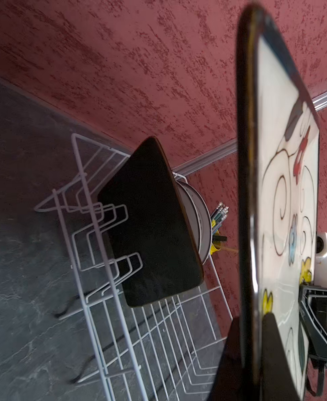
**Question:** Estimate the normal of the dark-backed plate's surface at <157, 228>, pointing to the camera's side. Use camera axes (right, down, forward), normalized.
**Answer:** x=-0.81, y=0.14, z=-0.58

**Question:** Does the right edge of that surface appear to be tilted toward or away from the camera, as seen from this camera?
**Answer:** toward

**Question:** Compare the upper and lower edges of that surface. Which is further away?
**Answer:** lower

